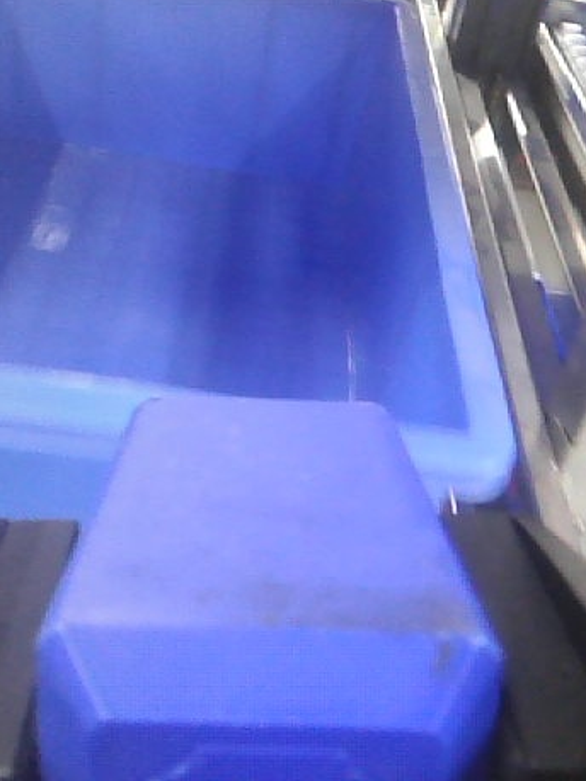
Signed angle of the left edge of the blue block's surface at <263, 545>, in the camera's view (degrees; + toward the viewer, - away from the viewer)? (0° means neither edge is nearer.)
5
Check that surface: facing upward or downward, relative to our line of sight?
Up.
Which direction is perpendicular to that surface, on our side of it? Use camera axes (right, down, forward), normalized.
(0.07, -0.90, -0.42)
